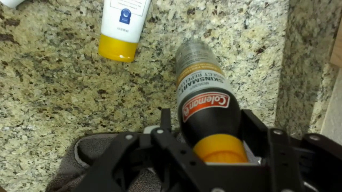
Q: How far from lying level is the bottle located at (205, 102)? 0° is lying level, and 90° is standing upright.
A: 82°
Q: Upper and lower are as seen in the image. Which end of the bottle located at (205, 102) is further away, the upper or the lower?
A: the upper end
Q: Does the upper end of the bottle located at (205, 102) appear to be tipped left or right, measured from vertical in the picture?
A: left
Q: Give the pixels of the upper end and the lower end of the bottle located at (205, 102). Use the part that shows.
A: (191, 40) and (219, 167)
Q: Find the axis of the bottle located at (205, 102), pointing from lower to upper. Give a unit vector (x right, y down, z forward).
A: x=-0.02, y=-0.66, z=0.75
